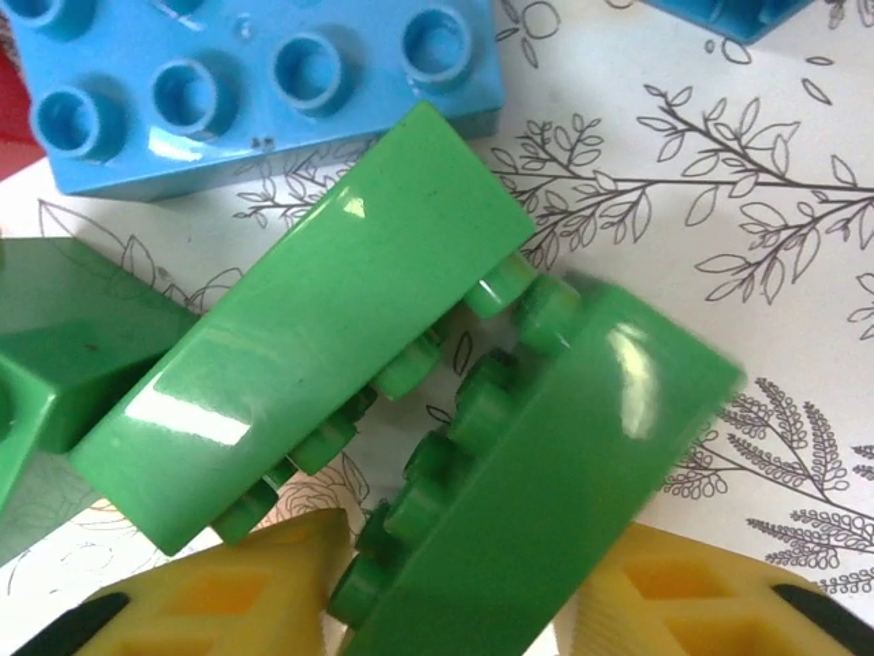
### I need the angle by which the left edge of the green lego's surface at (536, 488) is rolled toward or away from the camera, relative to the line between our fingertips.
Away from the camera by 2°.

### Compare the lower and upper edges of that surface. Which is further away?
The lower edge.

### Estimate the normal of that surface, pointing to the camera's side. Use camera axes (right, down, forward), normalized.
(-0.04, 0.22, -0.98)

